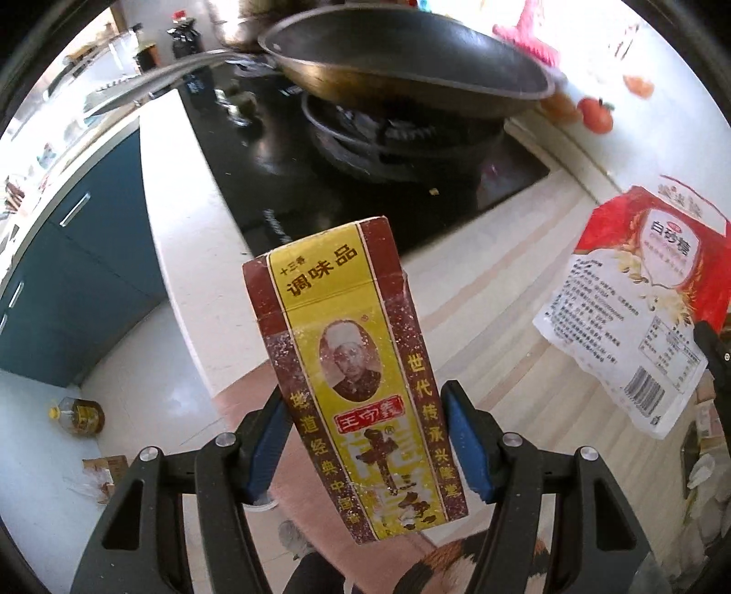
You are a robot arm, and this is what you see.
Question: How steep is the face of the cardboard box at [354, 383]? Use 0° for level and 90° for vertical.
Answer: 20°

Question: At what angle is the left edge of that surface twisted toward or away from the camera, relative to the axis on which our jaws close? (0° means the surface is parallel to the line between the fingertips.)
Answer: 0°

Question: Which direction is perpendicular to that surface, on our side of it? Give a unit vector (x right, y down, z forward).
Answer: x=0.01, y=-0.01, z=-1.00

